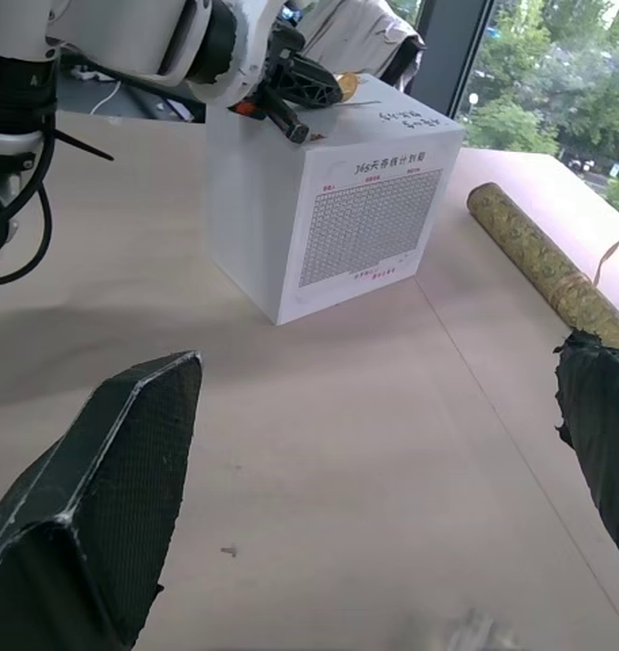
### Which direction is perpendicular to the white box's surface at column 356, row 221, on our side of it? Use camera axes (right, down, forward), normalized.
[0.62, 0.52, -0.58]

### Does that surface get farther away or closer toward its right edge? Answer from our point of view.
Farther away.

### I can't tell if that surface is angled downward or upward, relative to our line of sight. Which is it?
Down.

